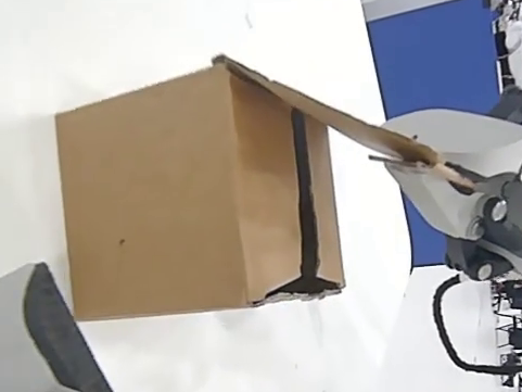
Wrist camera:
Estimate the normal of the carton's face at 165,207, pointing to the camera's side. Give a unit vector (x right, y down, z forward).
(-0.49, -0.10, -0.86)
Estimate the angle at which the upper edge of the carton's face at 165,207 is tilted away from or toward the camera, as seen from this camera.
5° away
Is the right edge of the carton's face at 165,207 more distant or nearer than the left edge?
Nearer
